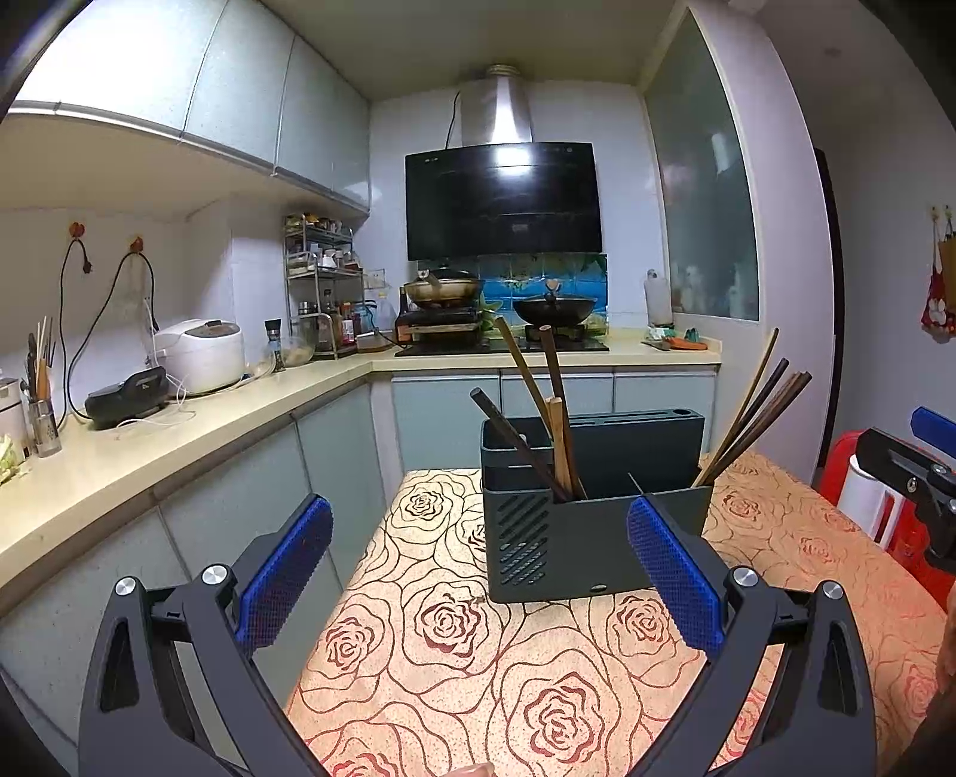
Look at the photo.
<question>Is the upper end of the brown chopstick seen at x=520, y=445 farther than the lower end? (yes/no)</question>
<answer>No.</answer>
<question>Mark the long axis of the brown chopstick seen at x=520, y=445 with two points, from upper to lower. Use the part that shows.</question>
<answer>x=472, y=390 and x=568, y=501</answer>
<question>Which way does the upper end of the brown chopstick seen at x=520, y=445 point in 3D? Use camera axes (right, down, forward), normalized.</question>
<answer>[-0.57, -0.67, -0.47]</answer>
